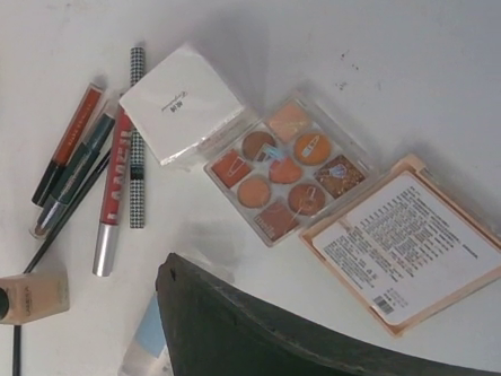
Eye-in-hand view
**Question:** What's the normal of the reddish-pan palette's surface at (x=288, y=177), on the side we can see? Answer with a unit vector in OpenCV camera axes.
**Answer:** (-0.17, -0.04, -0.99)

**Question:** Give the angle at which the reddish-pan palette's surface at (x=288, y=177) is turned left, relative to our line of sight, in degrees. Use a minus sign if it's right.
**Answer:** 6

